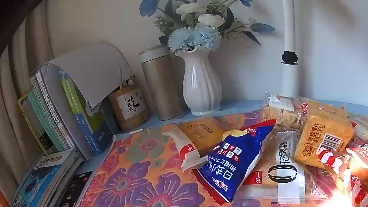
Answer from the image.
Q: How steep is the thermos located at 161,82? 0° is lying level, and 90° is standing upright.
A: 88°
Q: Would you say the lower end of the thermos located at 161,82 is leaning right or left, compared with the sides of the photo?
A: right
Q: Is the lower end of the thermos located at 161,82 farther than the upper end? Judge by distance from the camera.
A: yes
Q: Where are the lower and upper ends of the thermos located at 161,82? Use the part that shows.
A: 171,119 and 153,46
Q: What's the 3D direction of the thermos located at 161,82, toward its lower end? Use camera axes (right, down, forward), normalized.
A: [0.21, 0.92, 0.33]
